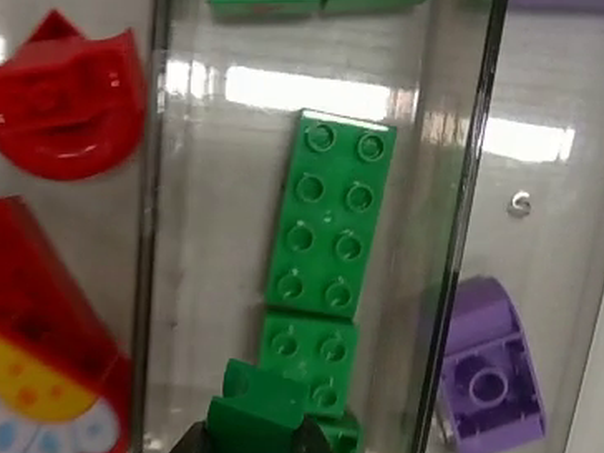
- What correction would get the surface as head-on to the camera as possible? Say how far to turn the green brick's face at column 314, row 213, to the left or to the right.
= Turn it to the left by 8°
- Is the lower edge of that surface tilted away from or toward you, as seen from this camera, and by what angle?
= Away from me by 2°
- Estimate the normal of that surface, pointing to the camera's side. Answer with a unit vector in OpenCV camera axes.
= x=0.12, y=0.06, z=-0.99
